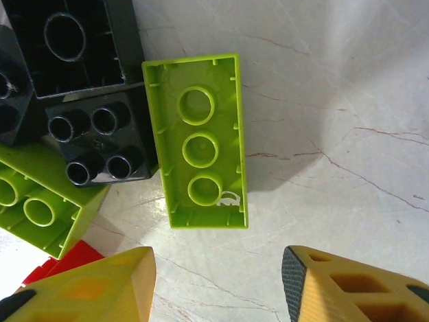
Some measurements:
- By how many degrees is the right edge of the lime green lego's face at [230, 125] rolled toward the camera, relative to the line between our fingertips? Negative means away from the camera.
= 6
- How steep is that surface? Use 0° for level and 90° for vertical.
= 1 deg
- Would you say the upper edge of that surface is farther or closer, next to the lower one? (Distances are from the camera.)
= closer
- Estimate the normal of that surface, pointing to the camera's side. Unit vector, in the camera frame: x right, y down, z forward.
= (-0.11, 0.36, -0.93)
